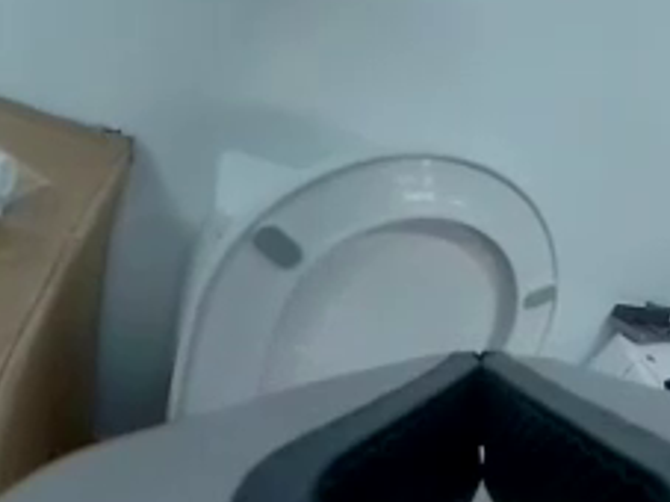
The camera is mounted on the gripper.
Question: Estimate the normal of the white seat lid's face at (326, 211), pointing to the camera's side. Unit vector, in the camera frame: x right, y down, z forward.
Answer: [0.20, 0.45, -0.87]

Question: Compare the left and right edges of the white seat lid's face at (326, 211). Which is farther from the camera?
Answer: right

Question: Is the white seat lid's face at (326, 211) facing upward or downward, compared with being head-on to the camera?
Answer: down

